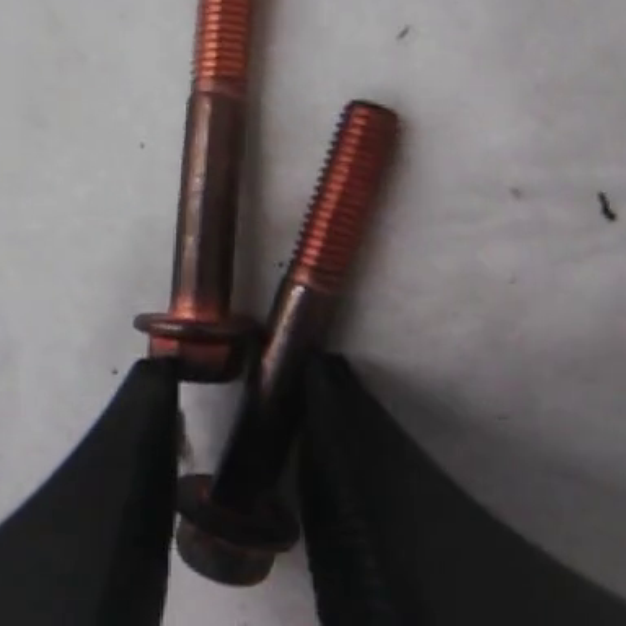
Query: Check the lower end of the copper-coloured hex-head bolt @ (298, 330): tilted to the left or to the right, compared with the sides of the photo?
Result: left
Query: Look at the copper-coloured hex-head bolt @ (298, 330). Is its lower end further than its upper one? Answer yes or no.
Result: yes
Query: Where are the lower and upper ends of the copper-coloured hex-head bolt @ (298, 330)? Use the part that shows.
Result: (213, 579) and (376, 104)
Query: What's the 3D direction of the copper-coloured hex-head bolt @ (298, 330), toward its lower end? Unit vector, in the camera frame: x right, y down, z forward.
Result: x=-0.33, y=0.94, z=0.11
